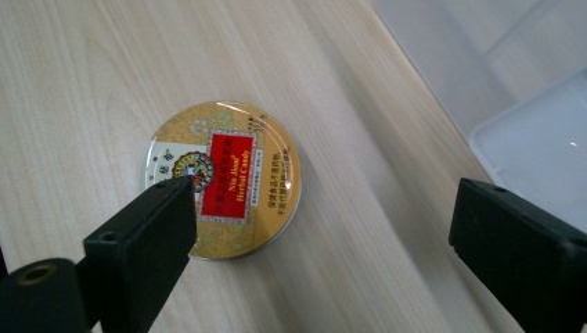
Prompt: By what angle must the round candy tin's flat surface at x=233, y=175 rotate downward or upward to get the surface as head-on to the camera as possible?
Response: turn it downward by 14 deg

